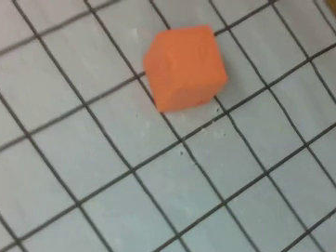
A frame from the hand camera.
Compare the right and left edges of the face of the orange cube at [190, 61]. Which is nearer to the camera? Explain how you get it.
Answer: Normal (right, down, forward): [0.31, -0.34, -0.89]
Result: Left
